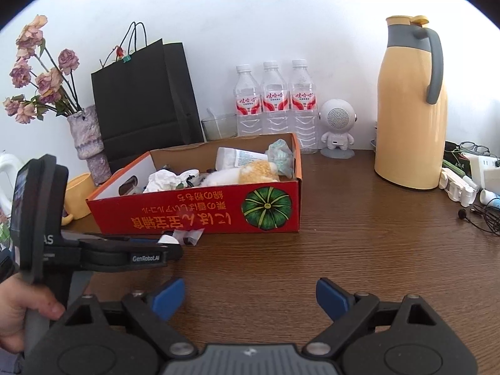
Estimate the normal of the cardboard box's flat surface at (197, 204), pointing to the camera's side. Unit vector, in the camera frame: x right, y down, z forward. [-0.13, 0.49, -0.86]
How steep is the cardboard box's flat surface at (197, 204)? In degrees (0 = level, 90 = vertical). 88 degrees
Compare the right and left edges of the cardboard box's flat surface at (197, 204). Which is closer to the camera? right
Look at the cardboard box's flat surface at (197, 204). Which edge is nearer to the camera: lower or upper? upper
